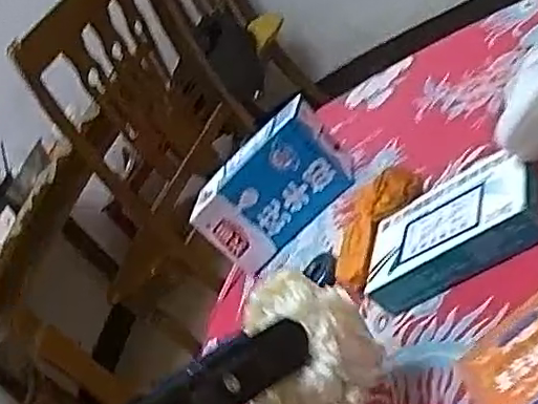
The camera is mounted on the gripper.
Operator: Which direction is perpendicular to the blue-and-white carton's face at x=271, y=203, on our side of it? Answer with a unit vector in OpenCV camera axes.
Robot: x=-0.08, y=0.46, z=-0.88
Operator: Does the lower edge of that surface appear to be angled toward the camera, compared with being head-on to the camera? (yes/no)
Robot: no
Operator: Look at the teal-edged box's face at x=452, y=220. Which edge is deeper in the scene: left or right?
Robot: left
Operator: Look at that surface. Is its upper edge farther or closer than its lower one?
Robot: farther
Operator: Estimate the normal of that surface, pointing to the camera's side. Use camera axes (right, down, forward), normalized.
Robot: x=-0.72, y=-0.63, z=-0.29
